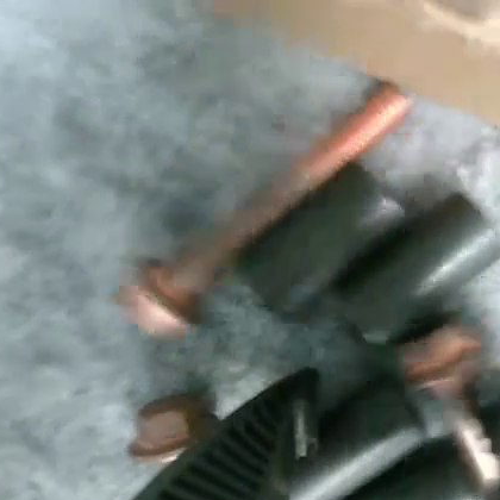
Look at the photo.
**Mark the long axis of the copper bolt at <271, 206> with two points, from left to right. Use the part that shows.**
<135, 323> and <403, 92>

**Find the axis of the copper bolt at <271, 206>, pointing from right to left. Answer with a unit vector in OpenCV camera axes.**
x=-0.74, y=0.65, z=0.17

